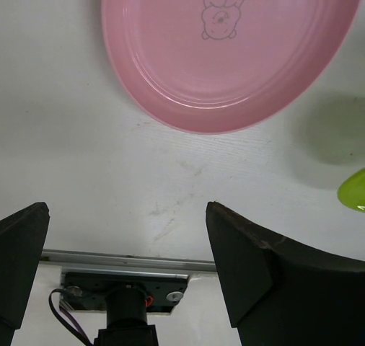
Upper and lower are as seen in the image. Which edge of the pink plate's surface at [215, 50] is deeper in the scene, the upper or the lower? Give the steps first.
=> Normal (right, down, forward): (0.19, 0.59, -0.78)
Result: Lower
